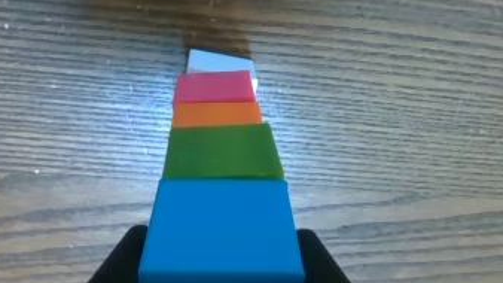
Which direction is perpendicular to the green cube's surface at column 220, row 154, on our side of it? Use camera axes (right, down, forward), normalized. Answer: [0.04, -0.88, -0.48]
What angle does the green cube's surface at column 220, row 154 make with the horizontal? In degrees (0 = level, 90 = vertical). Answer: 85 deg
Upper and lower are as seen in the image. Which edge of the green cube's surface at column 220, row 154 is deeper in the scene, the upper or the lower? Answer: The upper edge
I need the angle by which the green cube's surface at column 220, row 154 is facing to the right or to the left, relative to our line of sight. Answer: 1 deg to the right
